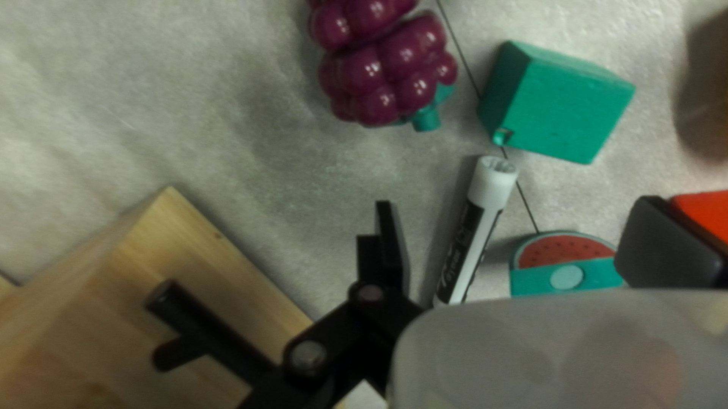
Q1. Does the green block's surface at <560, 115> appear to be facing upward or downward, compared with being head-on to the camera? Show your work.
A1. Normal (right, down, forward): x=-0.03, y=0.53, z=-0.85
Result: downward

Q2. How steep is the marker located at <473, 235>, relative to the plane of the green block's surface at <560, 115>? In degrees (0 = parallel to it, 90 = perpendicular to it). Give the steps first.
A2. Ends: upper <501, 158>; lower <444, 310>
Axis, lower to upper (right, down, forward): x=0.14, y=-0.82, z=-0.55
Other normal: x=-0.03, y=0.53, z=-0.85
Result: 2°

